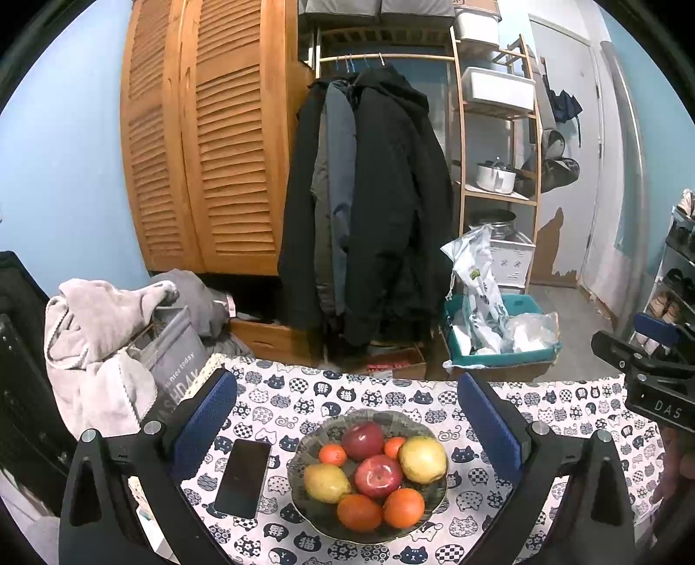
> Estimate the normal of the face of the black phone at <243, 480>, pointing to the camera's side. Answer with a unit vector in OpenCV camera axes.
(0.00, -0.91, -0.41)
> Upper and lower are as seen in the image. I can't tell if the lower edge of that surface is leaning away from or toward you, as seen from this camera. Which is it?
toward
